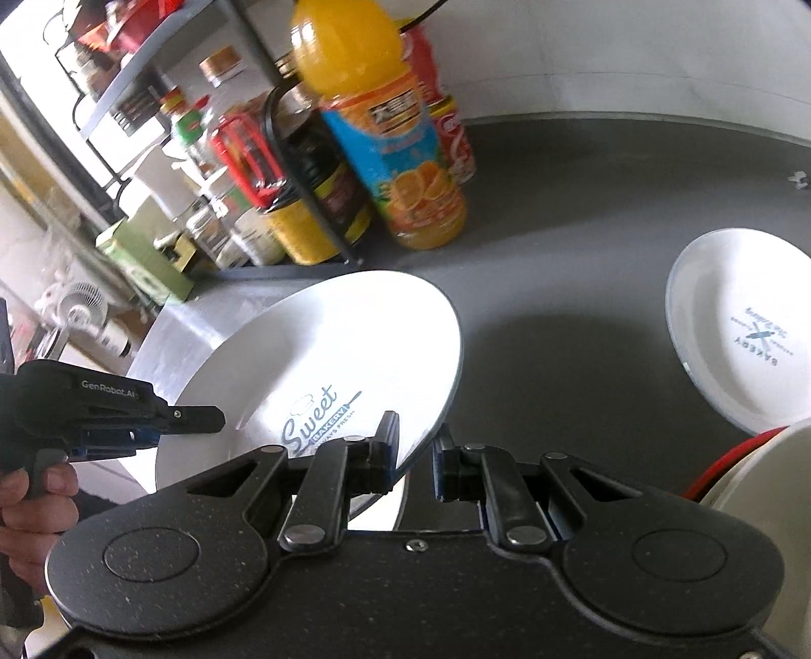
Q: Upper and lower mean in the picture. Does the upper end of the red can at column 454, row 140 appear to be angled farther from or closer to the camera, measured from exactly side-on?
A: Closer
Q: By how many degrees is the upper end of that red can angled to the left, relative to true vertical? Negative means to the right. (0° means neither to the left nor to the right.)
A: 0
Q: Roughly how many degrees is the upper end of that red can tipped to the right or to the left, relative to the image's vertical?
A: 20° left
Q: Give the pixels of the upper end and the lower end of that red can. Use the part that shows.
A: column 438, row 99 and column 468, row 181
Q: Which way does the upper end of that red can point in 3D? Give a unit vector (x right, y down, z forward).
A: (-0.37, -0.52, -0.77)
